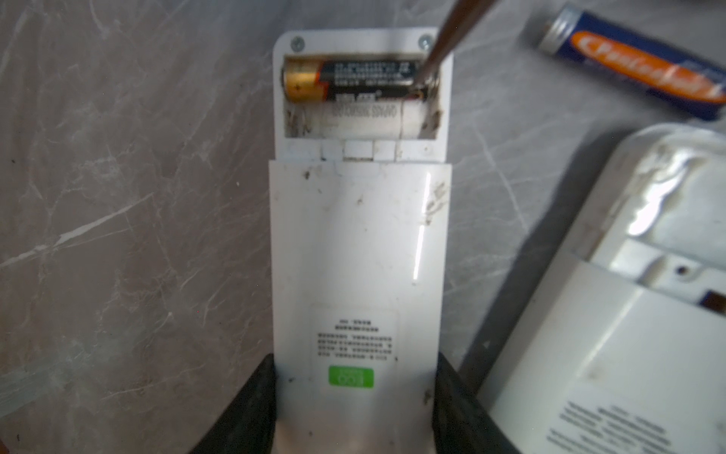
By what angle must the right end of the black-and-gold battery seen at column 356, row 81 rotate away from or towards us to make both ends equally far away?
turn it 4° away from us
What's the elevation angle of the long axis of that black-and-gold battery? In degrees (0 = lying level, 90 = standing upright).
17°
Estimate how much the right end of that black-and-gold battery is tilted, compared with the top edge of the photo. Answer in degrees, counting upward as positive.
1
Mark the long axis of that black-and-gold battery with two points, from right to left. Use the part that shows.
column 430, row 79 and column 282, row 82
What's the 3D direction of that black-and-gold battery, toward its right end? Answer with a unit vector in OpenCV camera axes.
[1.00, 0.02, -0.04]
